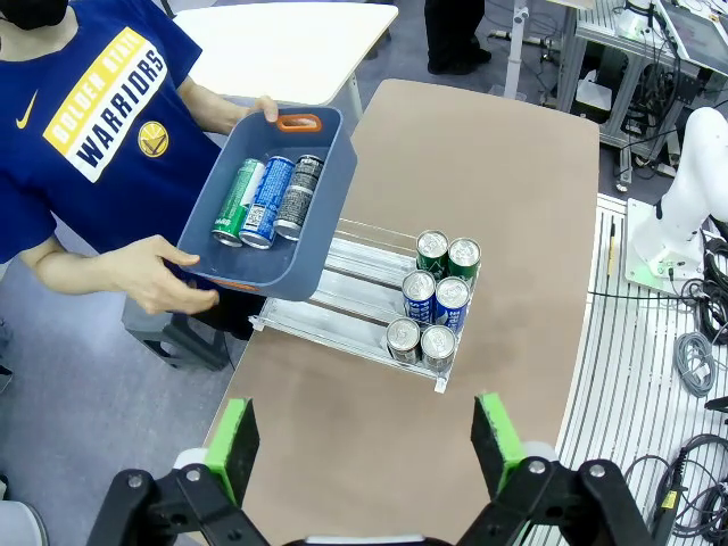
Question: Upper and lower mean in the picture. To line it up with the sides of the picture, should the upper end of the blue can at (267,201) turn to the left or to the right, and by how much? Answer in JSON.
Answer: {"turn": "left", "degrees": 17}

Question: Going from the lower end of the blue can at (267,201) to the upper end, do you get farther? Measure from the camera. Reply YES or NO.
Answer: YES

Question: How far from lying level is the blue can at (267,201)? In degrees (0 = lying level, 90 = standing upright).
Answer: 7°

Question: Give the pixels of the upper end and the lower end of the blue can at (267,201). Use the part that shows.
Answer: (281,157) and (254,246)

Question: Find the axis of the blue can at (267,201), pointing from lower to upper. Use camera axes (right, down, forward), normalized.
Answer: [0.19, -0.94, 0.29]

